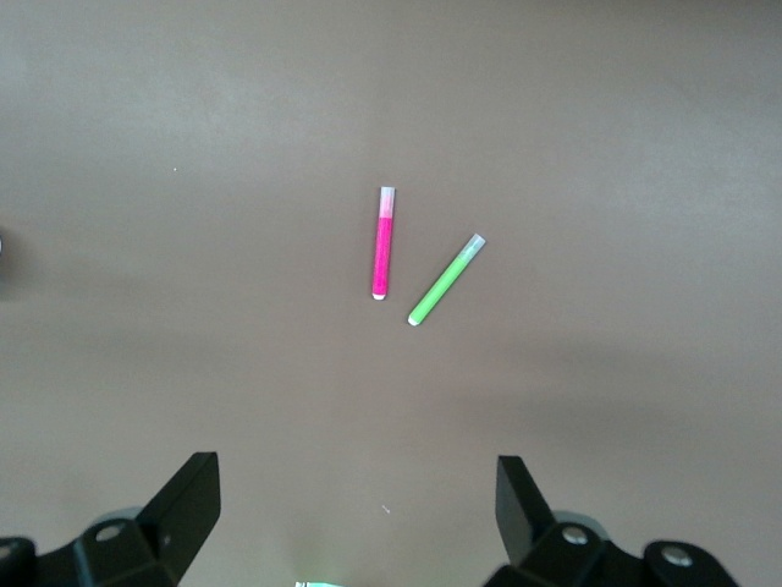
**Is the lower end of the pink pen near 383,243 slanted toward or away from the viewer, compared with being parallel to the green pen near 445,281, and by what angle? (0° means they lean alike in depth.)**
0 degrees

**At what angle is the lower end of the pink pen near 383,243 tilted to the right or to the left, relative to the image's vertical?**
to the left by 5 degrees

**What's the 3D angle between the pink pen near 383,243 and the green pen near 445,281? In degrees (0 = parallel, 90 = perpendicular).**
33 degrees

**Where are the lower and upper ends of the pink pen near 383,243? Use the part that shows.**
378,299 and 388,187

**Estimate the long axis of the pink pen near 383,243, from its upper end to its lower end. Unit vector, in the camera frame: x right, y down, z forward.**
[-0.09, 0.98, 0.17]

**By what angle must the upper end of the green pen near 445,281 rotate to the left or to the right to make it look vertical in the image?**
turn it to the left by 39 degrees

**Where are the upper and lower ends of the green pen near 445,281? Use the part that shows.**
481,237 and 410,324

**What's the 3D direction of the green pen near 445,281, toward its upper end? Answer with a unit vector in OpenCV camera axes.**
[0.62, -0.77, -0.14]

